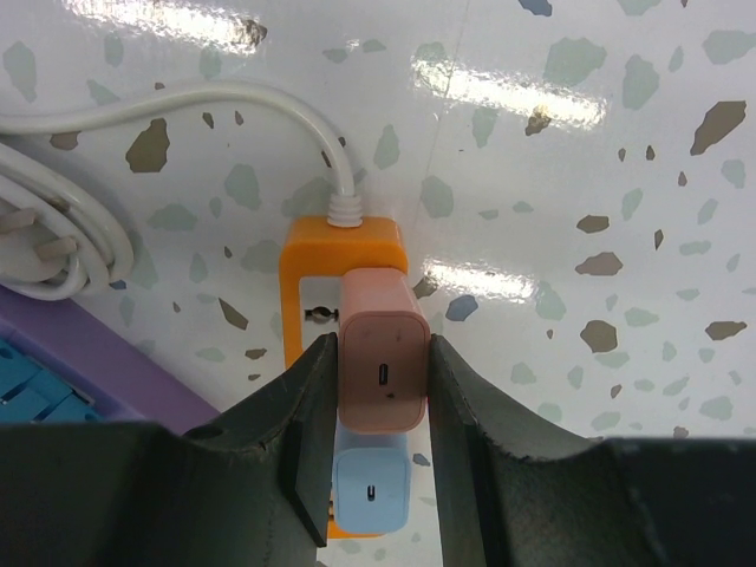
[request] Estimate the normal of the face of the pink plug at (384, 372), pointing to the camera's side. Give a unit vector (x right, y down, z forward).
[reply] (0.06, 0.31, -0.95)
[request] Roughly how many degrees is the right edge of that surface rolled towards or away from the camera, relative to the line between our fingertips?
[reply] Away by 5 degrees
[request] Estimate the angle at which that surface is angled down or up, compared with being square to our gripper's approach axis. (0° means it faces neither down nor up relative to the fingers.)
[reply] Up by 31 degrees
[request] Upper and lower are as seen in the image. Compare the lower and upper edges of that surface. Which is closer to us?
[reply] Upper
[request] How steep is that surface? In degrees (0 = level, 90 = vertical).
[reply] 6 degrees
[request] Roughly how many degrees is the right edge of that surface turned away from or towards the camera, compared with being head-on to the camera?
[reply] Away by 5 degrees
